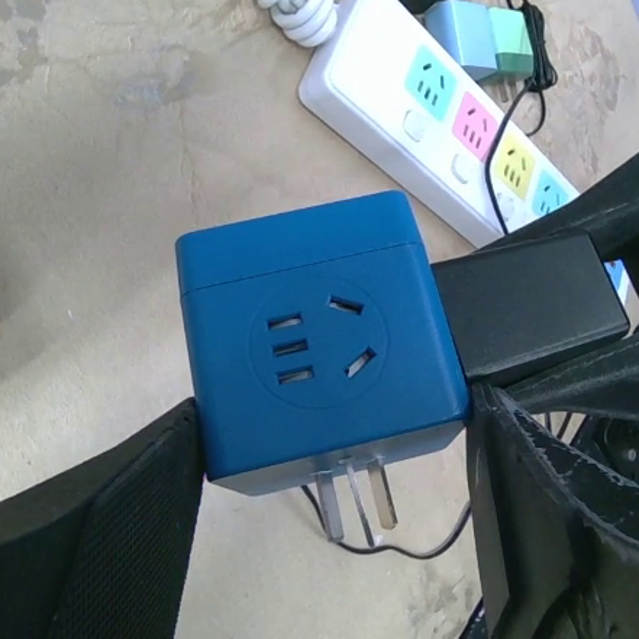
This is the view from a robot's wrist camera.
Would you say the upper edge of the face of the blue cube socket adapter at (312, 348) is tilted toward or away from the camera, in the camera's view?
away from the camera
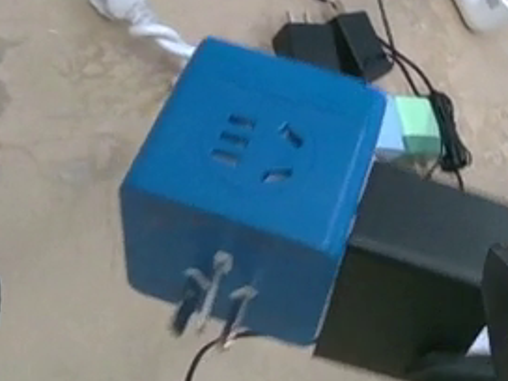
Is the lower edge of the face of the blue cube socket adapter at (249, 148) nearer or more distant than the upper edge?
nearer
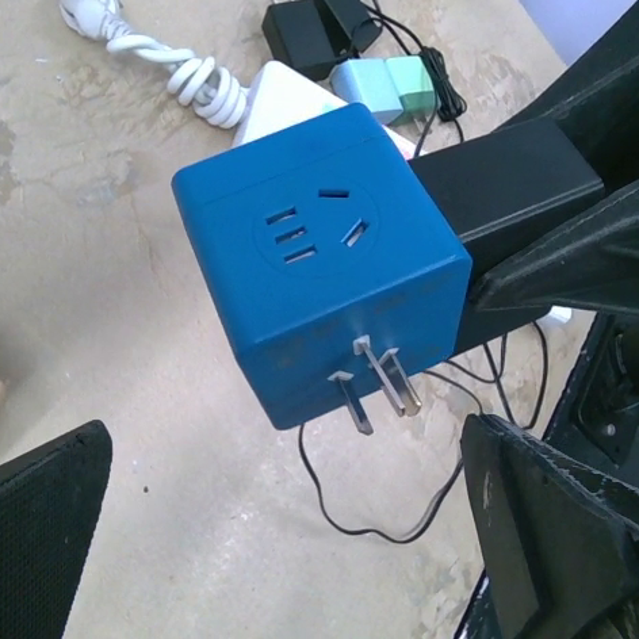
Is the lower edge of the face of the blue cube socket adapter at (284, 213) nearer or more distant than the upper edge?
nearer
